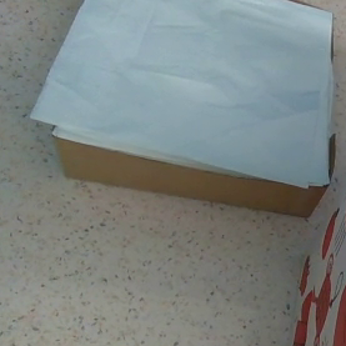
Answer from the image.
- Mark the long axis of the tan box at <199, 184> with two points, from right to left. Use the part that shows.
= <322, 207> and <51, 156>
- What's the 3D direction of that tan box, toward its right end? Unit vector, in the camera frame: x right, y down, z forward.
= x=0.98, y=0.17, z=-0.06
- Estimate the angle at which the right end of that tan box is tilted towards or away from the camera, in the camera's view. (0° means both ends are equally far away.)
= 0 degrees
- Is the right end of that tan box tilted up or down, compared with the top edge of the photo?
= down
